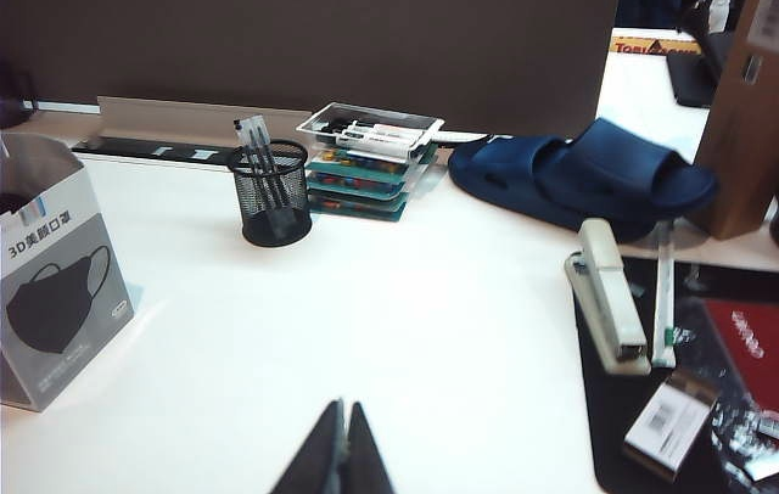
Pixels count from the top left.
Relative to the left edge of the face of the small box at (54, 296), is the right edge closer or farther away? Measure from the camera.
Farther away.

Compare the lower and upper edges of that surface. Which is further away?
Lower.

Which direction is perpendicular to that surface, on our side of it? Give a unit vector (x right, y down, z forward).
x=0.96, y=0.17, z=-0.22

